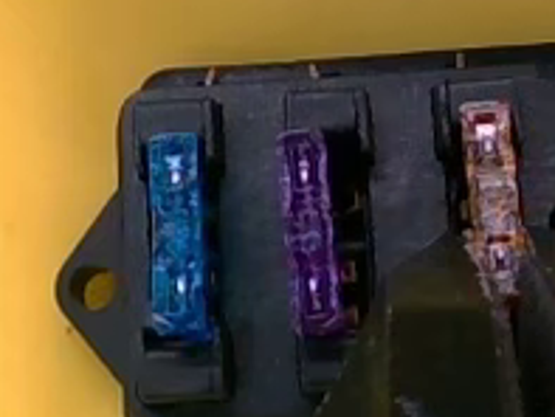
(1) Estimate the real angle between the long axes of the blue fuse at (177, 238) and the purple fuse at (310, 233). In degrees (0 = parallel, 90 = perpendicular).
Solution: 3°
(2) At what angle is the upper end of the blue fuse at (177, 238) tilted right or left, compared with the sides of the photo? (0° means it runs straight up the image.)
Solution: left by 2°
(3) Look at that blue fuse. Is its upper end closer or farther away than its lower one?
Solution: farther away
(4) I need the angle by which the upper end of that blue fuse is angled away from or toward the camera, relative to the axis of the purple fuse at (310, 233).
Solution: away from the camera by 3°
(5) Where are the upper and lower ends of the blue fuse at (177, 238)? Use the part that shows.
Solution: (174, 133) and (180, 343)
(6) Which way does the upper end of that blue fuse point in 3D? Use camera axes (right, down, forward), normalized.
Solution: x=-0.06, y=-0.95, z=0.31
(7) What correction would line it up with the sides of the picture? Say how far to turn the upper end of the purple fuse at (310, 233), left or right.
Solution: turn it right by 6°
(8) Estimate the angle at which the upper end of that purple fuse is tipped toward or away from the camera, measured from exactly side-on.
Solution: away from the camera by 14°
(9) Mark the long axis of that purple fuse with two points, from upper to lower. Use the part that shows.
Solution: (299, 130) and (320, 337)
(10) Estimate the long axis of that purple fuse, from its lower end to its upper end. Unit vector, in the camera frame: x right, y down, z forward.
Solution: x=-0.09, y=-0.96, z=0.26
